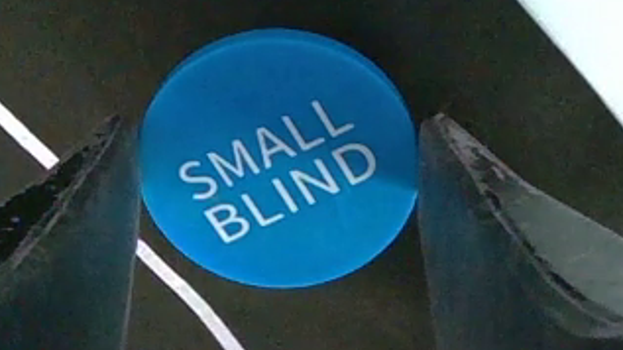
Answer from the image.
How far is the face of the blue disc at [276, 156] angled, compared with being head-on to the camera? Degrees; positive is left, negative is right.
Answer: 3
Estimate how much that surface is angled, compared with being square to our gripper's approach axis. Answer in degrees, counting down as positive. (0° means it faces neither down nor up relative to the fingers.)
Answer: -43
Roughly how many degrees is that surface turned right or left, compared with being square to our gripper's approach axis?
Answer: Left by 3°
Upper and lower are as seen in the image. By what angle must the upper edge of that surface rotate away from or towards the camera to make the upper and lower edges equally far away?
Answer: Turn it away from the camera by 16°
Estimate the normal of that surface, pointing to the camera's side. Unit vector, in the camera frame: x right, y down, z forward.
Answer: x=-0.01, y=0.29, z=-0.96
